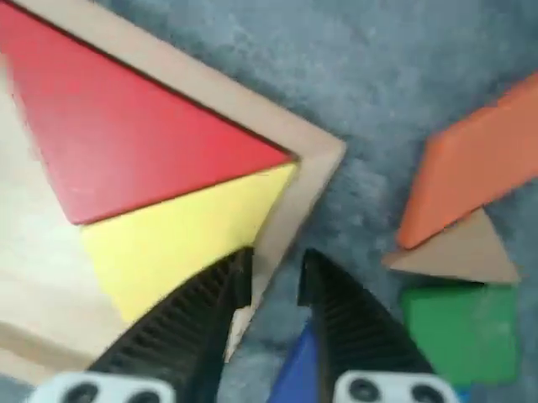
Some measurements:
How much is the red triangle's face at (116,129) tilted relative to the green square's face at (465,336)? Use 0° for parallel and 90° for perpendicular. 4°
